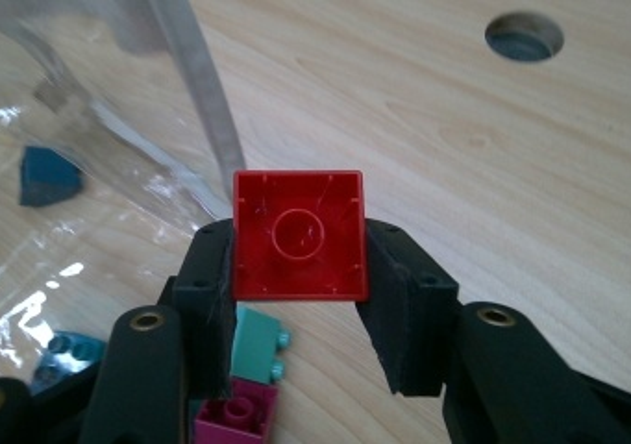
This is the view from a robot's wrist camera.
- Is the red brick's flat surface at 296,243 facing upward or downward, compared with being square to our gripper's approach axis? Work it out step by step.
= Normal (right, down, forward): x=0.09, y=-0.21, z=-0.97
Fingers: x=-0.13, y=-0.29, z=0.95
Result: Up
